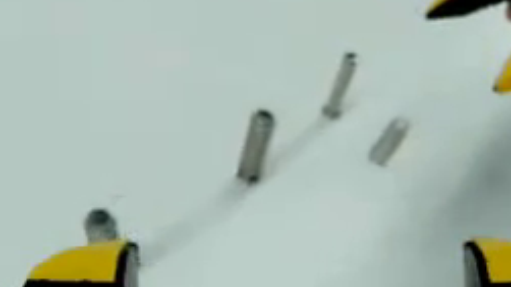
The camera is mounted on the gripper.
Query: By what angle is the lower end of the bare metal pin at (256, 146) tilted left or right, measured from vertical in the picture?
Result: Left by 14°
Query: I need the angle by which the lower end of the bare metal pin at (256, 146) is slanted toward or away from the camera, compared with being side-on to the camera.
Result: Away by 47°
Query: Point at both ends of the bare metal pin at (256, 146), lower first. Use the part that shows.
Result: (247, 182) and (265, 110)
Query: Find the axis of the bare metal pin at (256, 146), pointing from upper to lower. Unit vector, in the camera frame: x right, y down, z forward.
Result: (-0.17, 0.67, 0.73)
